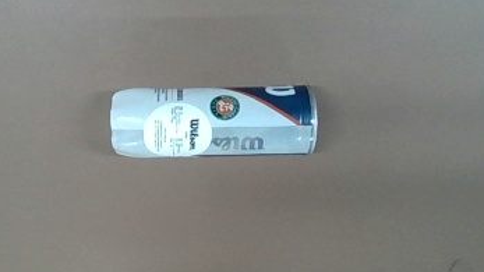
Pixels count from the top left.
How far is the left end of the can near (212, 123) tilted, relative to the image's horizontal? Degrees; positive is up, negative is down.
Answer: -1
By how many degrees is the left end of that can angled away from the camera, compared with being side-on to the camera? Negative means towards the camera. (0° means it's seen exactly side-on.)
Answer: -5
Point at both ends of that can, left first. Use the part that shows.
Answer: (111, 125) and (317, 121)
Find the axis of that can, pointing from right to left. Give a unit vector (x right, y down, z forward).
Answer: [-0.99, 0.02, -0.13]
